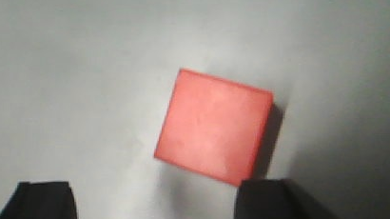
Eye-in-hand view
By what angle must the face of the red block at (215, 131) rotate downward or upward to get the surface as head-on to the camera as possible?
turn it down by 7 deg

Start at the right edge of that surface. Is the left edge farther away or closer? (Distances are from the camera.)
farther away

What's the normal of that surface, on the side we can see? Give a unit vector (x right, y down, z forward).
x=-0.23, y=-0.17, z=-0.96

